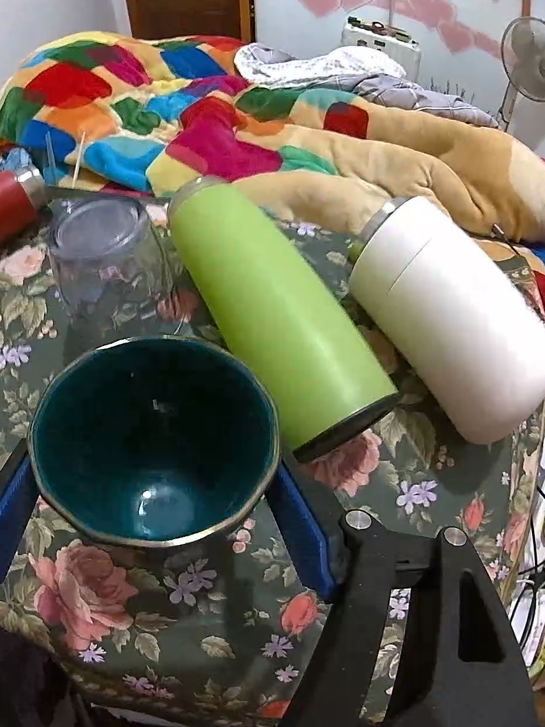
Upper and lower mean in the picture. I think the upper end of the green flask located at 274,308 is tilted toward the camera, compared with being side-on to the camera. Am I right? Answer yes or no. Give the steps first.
Ends: upper 180,188; lower 355,435
Axis, lower to upper (right, down, forward): [-0.49, -0.79, 0.38]
Result: no
